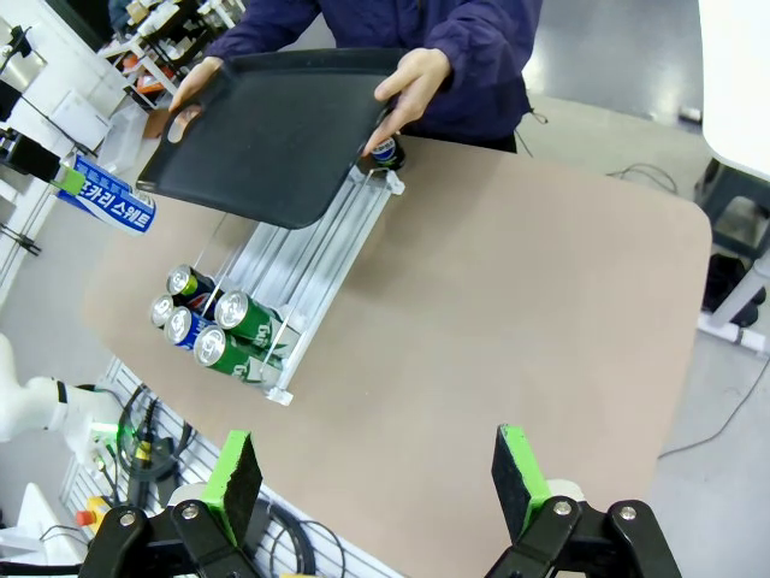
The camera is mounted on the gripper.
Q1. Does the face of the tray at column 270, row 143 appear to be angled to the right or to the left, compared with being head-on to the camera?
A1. left

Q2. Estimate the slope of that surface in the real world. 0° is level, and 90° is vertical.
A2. 2 degrees

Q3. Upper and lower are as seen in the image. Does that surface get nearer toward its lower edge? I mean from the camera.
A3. yes

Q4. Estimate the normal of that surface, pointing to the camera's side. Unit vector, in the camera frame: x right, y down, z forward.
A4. [-0.36, -0.37, -0.86]

